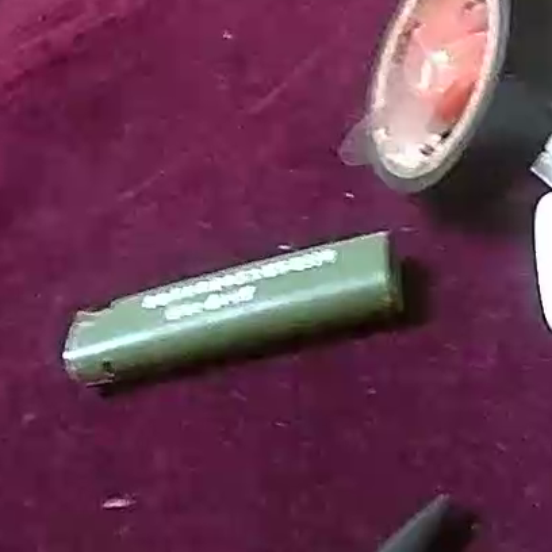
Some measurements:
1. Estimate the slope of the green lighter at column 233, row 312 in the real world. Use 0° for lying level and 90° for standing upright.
1 deg.
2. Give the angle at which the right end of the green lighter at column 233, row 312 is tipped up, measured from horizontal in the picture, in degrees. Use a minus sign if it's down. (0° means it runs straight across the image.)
15
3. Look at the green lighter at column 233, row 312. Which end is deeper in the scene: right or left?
The left end.
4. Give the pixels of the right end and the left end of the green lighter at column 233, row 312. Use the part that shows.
column 406, row 269 and column 63, row 361
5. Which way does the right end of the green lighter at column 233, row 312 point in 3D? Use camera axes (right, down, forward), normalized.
(0.92, -0.23, -0.31)
